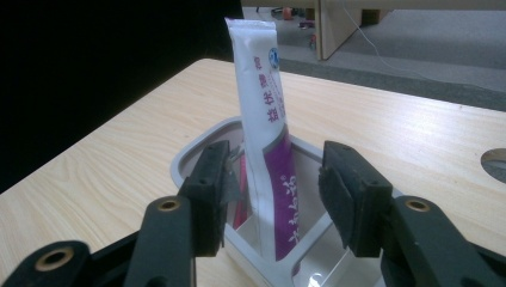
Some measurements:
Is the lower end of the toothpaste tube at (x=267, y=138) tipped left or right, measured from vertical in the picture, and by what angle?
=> 7° right
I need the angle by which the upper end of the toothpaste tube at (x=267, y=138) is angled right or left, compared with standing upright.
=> 8° right
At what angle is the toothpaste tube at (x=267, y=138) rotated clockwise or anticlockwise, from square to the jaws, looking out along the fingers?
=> 8° anticlockwise
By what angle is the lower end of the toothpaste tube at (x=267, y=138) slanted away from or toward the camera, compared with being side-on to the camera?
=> 18° away
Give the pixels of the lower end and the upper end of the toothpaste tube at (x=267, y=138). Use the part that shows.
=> (x=281, y=259) and (x=252, y=15)
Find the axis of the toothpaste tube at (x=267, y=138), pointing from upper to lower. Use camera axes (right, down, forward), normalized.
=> [0.13, 0.96, 0.26]
